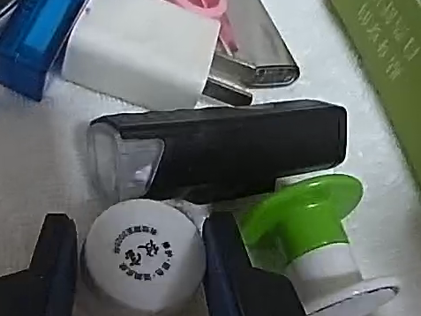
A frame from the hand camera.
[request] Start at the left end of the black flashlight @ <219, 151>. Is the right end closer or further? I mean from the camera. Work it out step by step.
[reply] Ends: right <349, 135>; left <87, 165>
Axis, left to right (right, down, forward): x=0.88, y=-0.10, z=0.46
Result: Further.
